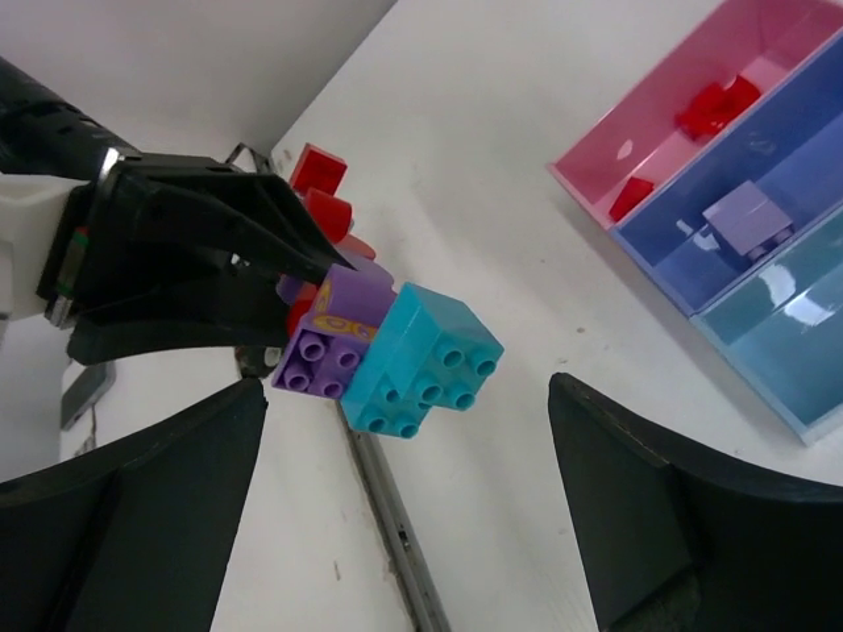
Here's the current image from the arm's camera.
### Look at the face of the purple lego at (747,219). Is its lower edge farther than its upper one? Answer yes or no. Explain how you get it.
Normal (right, down, forward): x=-0.60, y=-0.27, z=-0.75
Result: no

